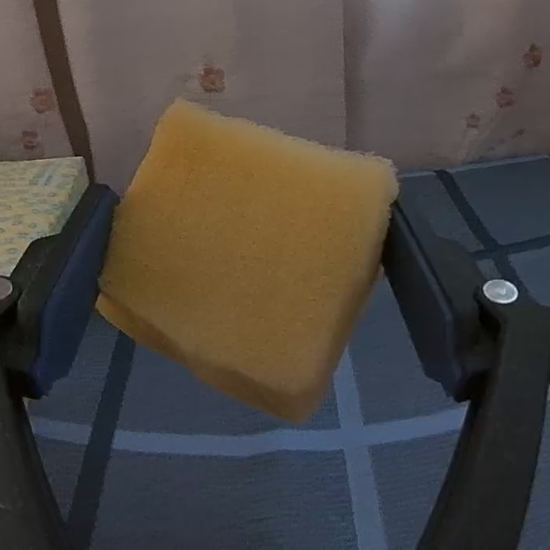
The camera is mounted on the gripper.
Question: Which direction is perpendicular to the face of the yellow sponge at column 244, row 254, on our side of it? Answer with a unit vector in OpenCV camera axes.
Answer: x=-0.14, y=-0.29, z=-0.95

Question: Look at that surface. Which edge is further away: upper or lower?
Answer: The upper edge.

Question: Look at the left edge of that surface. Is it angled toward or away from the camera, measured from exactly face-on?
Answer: Away from the camera.

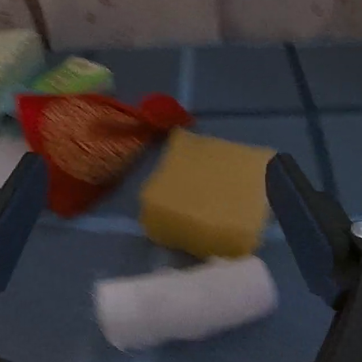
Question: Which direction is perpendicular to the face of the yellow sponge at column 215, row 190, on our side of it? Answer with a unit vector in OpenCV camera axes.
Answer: x=-0.07, y=-0.59, z=-0.81

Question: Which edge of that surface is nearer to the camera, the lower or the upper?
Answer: The lower edge.

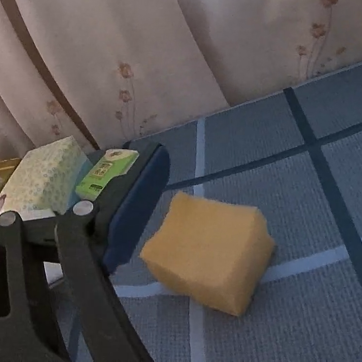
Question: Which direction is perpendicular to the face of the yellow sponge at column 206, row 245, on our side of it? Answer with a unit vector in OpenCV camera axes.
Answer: x=-0.45, y=-0.65, z=-0.61

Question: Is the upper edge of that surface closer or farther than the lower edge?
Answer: Farther.

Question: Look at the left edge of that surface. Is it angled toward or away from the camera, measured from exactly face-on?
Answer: Away from the camera.

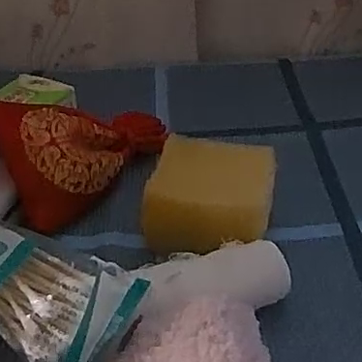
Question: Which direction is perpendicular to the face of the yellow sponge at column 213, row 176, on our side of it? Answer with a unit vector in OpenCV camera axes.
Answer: x=-0.03, y=-0.76, z=-0.64

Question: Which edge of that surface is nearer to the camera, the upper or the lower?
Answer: The lower edge.

